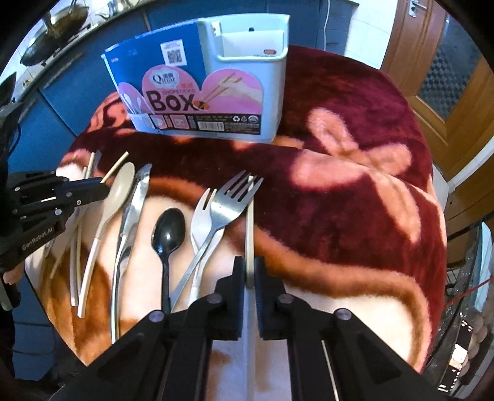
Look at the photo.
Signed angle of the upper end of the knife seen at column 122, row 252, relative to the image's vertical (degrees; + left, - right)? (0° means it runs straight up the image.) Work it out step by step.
Ends: upper column 150, row 163; lower column 113, row 344
Result: -11
